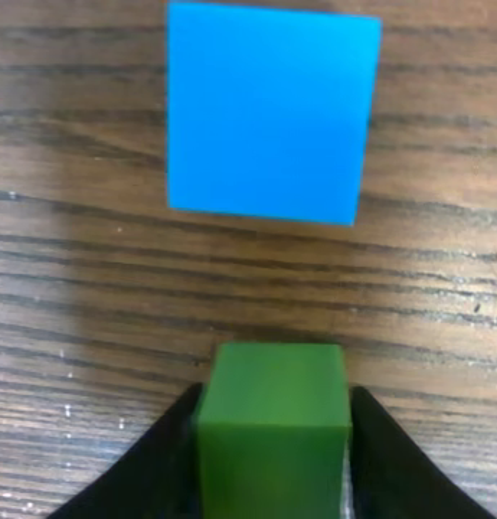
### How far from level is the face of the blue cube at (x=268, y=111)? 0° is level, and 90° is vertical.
2°

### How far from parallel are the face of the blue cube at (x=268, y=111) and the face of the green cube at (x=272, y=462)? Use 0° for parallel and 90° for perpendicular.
1°

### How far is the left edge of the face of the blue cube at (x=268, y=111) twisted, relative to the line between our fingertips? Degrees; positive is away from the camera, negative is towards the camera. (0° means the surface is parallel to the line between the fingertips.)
1

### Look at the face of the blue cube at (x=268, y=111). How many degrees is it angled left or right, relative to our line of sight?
3° left

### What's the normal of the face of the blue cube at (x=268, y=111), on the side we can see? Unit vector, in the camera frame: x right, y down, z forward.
(-0.08, 0.30, -0.95)

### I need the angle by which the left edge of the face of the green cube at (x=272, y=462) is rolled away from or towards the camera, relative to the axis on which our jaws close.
2° away

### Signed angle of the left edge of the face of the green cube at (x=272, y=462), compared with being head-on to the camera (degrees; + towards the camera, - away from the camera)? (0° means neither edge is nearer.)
-4

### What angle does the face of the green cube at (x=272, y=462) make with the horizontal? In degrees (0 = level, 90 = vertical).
2°

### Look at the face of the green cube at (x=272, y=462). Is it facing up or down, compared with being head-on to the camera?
Down

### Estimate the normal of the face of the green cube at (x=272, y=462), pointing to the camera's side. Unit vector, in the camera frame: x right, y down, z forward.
(-0.10, 0.31, -0.95)

